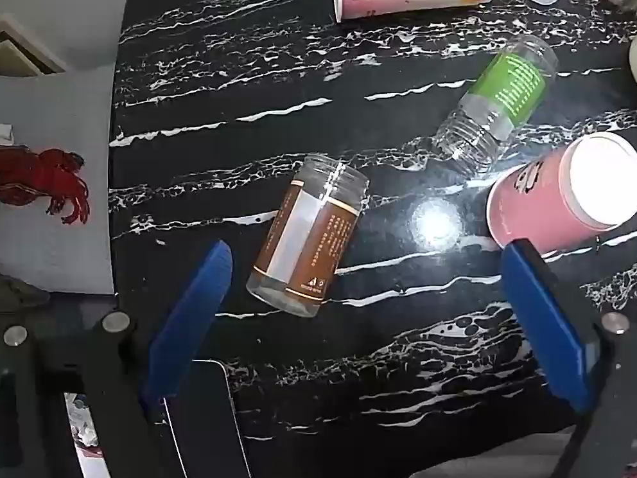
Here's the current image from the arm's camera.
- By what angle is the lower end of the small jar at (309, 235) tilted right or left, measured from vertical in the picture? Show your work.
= Ends: lower (280, 309); upper (338, 161)
Result: 21° left
